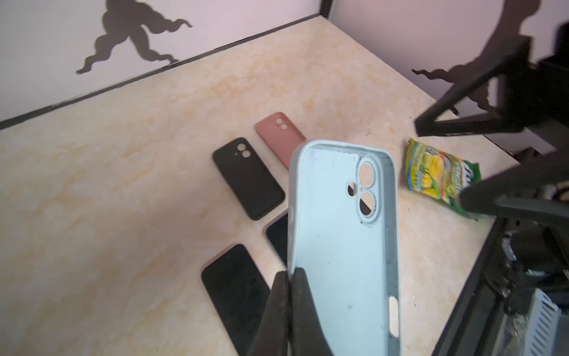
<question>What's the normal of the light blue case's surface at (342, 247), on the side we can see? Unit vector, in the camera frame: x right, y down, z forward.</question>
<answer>x=0.43, y=-0.04, z=-0.90</answer>
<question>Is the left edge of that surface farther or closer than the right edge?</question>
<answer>Closer</answer>
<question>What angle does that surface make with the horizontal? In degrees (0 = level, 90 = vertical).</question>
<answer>30°</answer>
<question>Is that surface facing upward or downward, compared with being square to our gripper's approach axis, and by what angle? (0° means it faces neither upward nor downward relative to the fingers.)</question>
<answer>32° upward</answer>
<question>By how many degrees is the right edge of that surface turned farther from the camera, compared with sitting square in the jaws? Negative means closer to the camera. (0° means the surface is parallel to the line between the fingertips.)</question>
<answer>26</answer>
